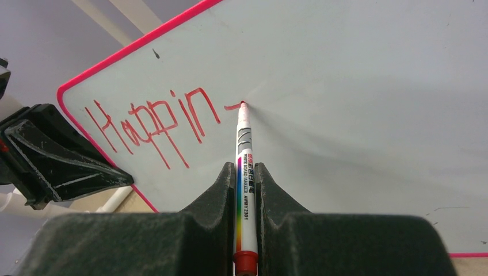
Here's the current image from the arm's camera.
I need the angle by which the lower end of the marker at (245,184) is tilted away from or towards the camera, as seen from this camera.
55 degrees towards

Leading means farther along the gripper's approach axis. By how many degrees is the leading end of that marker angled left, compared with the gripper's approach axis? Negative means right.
1

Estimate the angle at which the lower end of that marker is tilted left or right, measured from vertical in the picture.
1 degree right

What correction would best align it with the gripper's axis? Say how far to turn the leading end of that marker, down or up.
turn it 14 degrees up

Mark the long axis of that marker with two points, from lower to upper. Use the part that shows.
(246,275) and (244,101)

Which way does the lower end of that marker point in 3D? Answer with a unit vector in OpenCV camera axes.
x=0.00, y=0.52, z=-0.85

